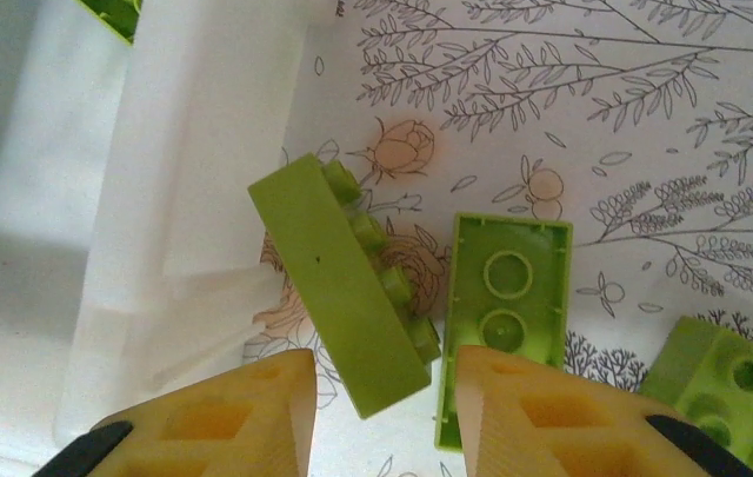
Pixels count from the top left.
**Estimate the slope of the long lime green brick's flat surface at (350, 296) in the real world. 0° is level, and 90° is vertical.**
1°.

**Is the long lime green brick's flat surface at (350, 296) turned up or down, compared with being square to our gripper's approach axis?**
Up.

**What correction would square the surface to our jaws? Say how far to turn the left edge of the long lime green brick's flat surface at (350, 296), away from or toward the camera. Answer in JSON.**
{"turn": "toward", "degrees": 7}

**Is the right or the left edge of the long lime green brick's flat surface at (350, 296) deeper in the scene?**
The left edge.

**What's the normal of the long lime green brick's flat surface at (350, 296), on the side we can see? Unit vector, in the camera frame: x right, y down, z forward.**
[-0.14, 0.00, -0.99]

